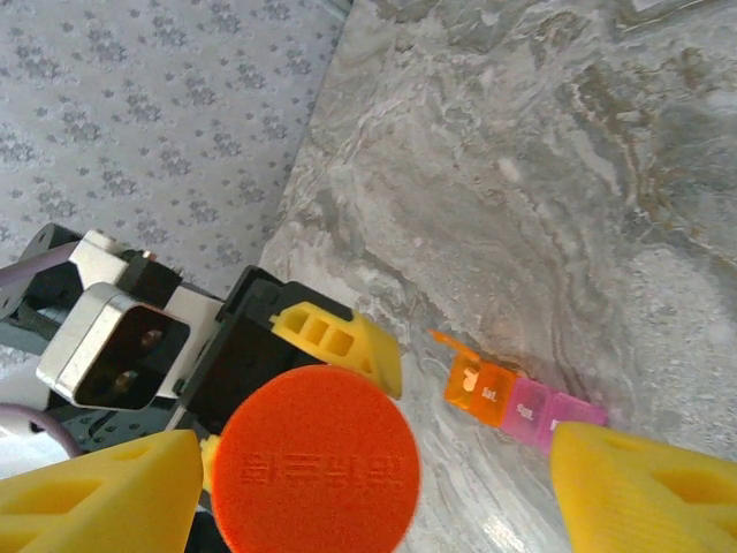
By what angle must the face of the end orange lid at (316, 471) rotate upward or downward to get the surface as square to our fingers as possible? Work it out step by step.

Normal (right, down, forward): x=0.11, y=-0.18, z=-0.98
Fingers: x=0.00, y=-0.43, z=0.91
Result: Turn it 36 degrees down.

